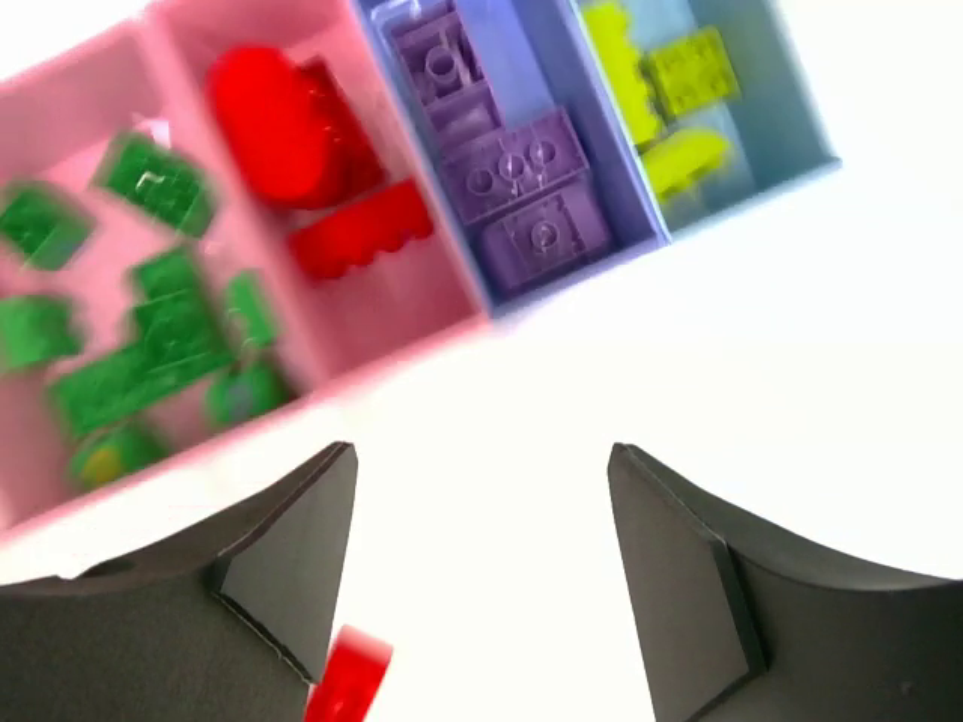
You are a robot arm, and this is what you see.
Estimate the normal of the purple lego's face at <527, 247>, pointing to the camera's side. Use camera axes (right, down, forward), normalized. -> x=0.03, y=0.13, z=-0.99
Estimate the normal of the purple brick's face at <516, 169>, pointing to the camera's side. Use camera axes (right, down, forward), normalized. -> x=-0.05, y=0.05, z=-1.00
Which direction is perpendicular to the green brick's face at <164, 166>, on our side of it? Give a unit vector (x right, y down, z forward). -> x=0.04, y=0.07, z=-1.00
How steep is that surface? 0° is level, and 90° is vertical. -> 3°
